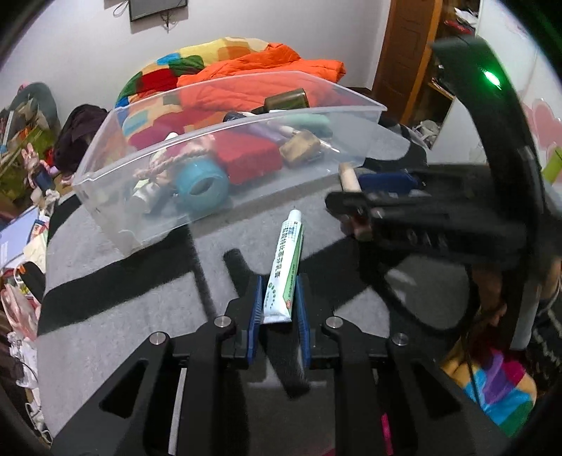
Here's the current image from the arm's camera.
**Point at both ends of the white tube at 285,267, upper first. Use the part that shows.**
296,209 and 273,325

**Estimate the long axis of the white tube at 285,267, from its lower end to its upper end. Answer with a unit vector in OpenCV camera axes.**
[0.17, -0.70, 0.69]

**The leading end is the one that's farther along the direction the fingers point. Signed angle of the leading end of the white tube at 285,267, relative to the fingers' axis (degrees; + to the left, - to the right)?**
-11

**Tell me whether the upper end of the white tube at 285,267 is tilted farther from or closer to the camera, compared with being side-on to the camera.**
farther

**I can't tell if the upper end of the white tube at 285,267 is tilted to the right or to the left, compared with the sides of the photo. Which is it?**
right

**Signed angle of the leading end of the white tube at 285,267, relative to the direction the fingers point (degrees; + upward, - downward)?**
30

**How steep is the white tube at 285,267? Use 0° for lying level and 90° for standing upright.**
6°

